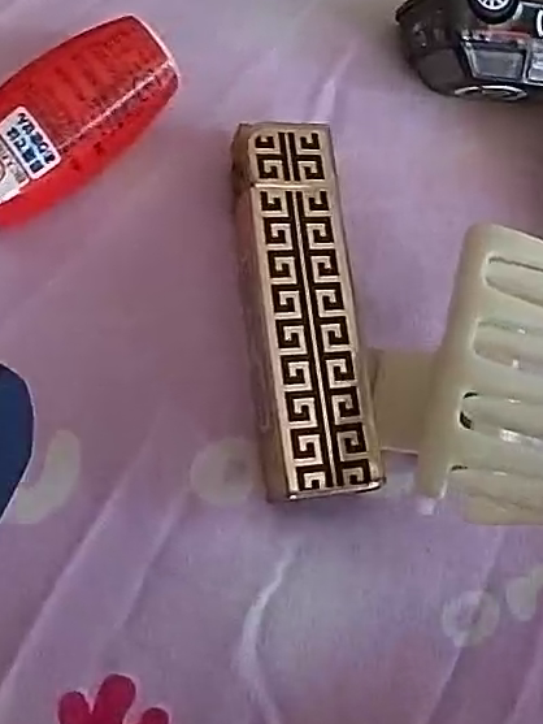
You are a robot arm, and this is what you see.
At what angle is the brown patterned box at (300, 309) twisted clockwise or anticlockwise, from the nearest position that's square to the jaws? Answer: anticlockwise by 12 degrees
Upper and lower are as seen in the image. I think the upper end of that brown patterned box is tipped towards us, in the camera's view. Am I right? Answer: no
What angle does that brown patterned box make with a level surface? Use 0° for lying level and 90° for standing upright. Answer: 2 degrees
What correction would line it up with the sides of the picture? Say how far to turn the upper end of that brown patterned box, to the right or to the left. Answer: turn it to the right by 8 degrees
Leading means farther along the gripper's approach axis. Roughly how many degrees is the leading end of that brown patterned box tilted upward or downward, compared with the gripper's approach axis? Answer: upward by 48 degrees
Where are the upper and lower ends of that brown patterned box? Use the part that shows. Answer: (275, 121) and (327, 496)
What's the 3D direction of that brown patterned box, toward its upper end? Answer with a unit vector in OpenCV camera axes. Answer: (-0.12, -0.97, 0.21)
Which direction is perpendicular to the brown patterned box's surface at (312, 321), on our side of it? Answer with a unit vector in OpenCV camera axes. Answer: (0.21, -0.23, -0.95)
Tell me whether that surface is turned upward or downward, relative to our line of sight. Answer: upward
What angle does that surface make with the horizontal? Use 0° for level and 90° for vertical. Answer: 2 degrees
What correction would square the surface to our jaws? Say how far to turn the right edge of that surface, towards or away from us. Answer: turn it towards us by 16 degrees
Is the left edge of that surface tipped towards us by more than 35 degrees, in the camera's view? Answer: no
